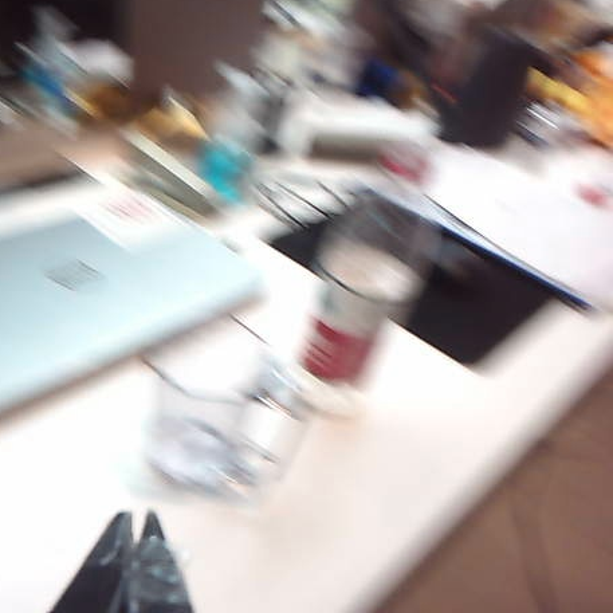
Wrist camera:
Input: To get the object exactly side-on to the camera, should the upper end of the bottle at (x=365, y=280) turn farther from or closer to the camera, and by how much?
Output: Turn it 26 deg farther from the camera.
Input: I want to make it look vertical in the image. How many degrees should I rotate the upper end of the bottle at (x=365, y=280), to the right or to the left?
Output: Turn it 21 deg left.
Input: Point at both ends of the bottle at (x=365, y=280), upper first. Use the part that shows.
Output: (x=417, y=146) and (x=316, y=407)
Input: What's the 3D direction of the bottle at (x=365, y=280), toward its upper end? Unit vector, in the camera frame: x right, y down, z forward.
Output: x=0.28, y=-0.83, z=-0.48
